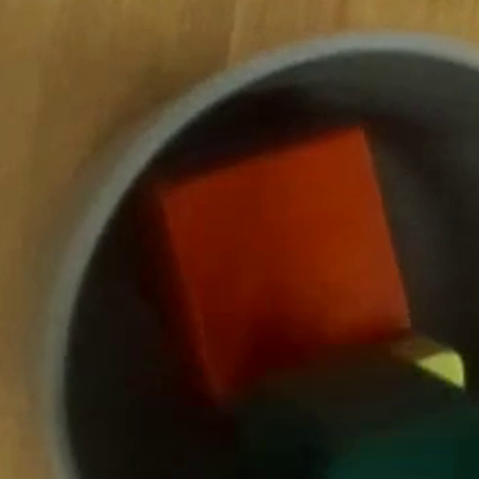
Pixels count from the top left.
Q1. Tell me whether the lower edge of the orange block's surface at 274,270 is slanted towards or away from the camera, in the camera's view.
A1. Away.

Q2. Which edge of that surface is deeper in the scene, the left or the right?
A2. Right.

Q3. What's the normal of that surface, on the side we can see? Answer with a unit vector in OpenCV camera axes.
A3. x=0.27, y=0.13, z=-0.95

